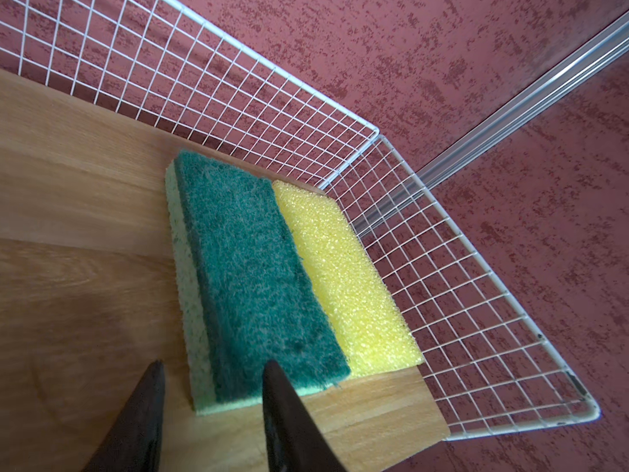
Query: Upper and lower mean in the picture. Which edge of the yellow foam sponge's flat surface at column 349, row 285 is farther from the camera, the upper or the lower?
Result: Upper
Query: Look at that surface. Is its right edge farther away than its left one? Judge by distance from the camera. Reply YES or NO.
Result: YES
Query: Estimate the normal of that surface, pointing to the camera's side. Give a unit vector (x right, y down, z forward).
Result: x=0.69, y=-0.55, z=-0.47
